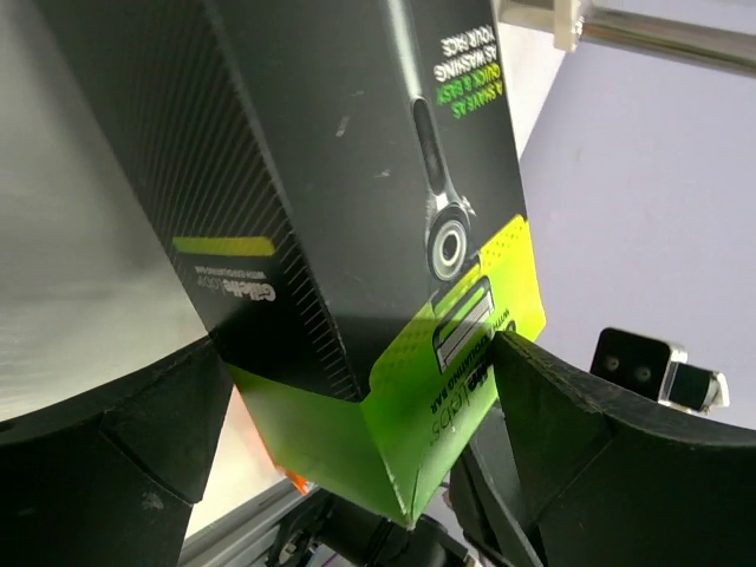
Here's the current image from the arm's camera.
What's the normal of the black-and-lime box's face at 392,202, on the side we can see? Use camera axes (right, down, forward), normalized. x=0.74, y=0.06, z=-0.67
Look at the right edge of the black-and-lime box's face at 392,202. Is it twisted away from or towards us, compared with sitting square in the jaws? Away
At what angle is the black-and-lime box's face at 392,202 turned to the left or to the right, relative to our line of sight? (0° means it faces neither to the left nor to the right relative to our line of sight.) Right by 50 degrees
